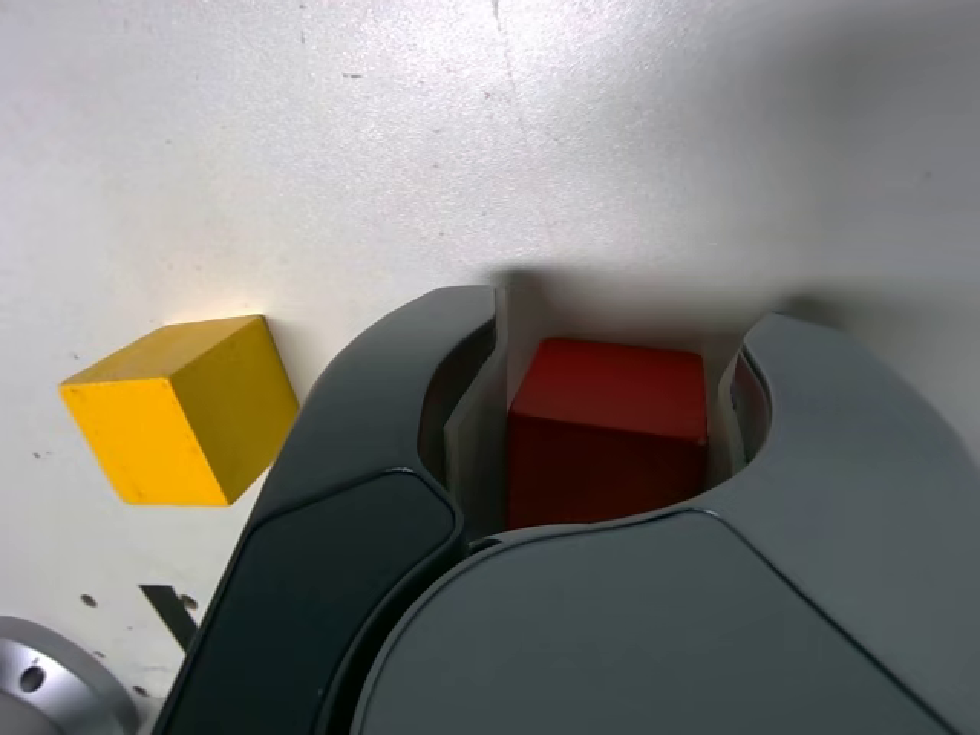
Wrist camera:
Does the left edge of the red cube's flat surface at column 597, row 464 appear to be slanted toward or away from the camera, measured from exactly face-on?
away

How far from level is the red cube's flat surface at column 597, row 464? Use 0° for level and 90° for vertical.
8°

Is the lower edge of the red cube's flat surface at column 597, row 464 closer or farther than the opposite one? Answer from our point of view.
farther

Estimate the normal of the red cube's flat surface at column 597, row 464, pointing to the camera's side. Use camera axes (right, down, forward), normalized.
x=-0.28, y=0.34, z=-0.90

